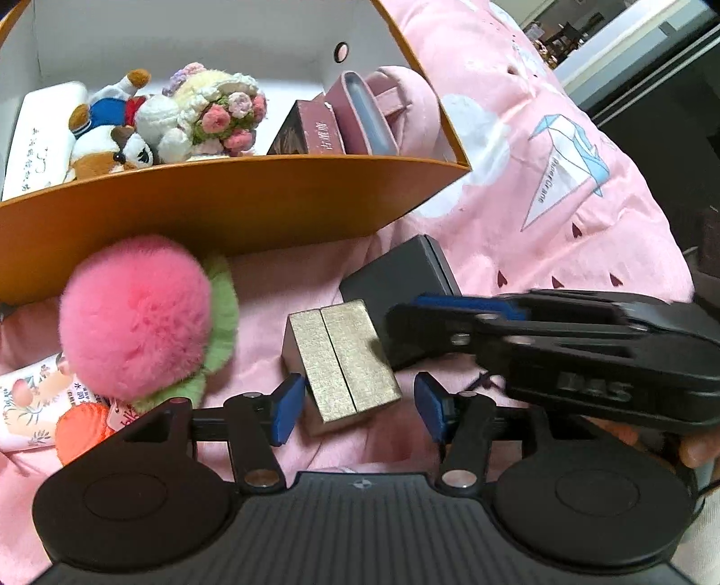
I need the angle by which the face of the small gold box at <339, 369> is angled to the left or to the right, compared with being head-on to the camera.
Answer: 9 degrees to the right
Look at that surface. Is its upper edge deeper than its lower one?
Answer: Yes
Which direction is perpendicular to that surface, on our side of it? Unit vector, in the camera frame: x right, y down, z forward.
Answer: x=0.20, y=-0.53, z=-0.83
